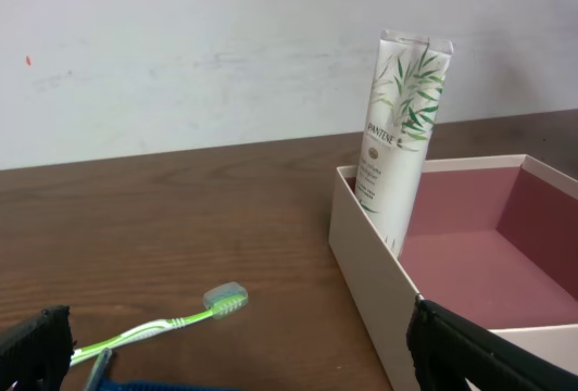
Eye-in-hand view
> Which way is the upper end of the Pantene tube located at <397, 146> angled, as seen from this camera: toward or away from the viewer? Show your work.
Ends: upper <416, 30>; lower <379, 251>
Axis, lower to upper (right, down, forward): [0.04, -0.91, -0.41]
Result: toward the viewer
